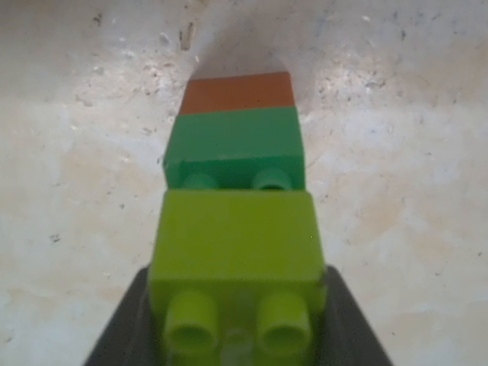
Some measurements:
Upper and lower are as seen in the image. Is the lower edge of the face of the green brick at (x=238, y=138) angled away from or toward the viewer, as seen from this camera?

toward

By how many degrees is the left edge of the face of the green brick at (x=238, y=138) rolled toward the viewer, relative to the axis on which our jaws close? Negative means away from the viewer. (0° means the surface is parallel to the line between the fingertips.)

-5

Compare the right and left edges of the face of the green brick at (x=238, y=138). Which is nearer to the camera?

right

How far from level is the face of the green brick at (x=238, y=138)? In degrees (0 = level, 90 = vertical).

89°

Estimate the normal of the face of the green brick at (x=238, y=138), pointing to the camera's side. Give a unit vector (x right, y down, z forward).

x=-0.07, y=-0.78, z=-0.62

